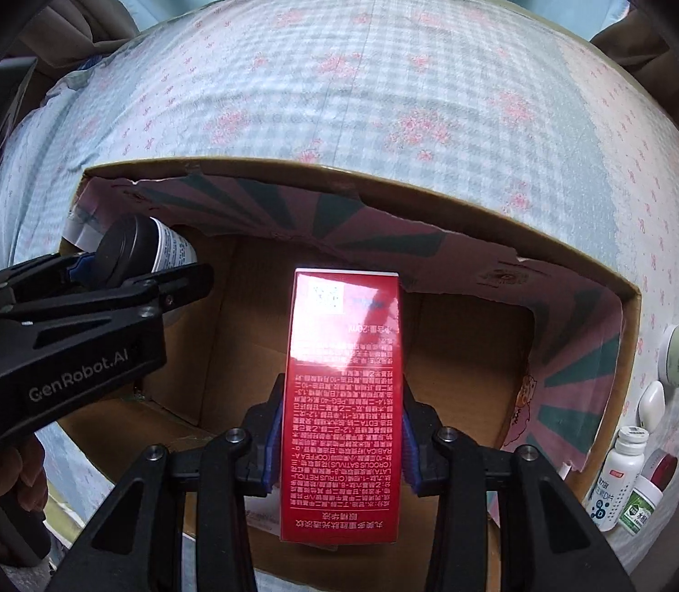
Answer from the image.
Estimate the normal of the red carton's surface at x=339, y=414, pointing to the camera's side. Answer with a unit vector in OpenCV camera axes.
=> x=0.02, y=-0.39, z=-0.92
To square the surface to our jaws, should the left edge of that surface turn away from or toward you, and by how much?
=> 0°
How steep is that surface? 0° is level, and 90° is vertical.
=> 20°
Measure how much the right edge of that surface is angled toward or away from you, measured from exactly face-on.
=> 1° away from me
